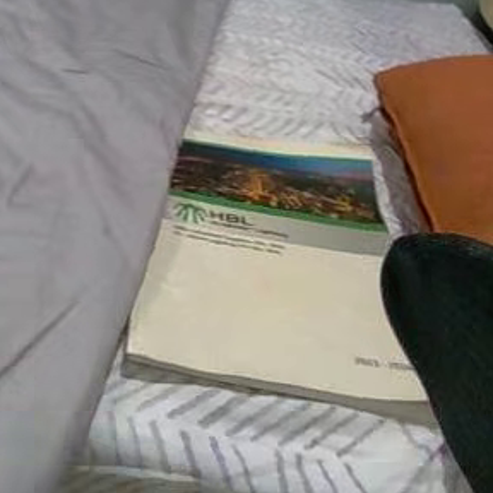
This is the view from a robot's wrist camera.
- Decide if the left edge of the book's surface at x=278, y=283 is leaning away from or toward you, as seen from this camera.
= Toward.
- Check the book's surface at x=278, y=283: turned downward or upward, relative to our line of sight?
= Up.
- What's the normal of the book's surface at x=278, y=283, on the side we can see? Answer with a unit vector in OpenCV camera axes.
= (0.27, -0.75, -0.61)
